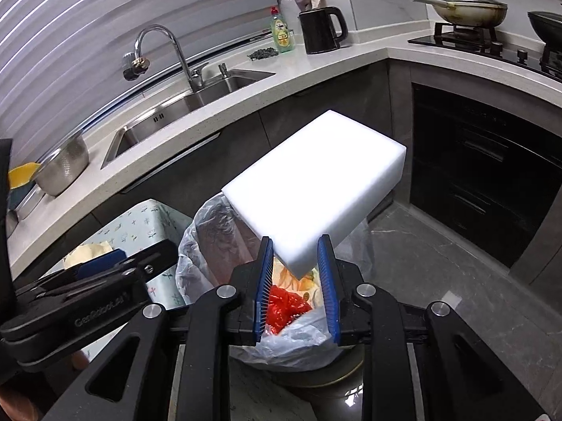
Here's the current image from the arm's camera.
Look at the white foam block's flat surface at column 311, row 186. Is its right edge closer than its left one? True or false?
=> true
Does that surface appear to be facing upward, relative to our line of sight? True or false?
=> true
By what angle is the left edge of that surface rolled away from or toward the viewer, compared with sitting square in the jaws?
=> 12 degrees away from the viewer
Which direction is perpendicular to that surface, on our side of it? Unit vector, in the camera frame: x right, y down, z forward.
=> [-0.25, -0.50, -0.83]
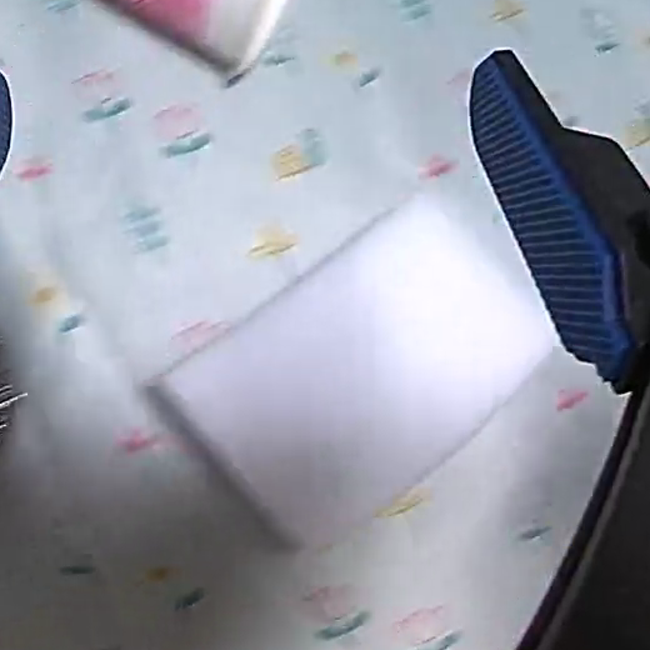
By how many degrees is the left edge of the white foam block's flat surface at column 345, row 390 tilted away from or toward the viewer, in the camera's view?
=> 11 degrees toward the viewer
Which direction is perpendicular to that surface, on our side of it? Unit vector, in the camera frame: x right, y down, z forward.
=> [0.16, -0.07, -0.98]
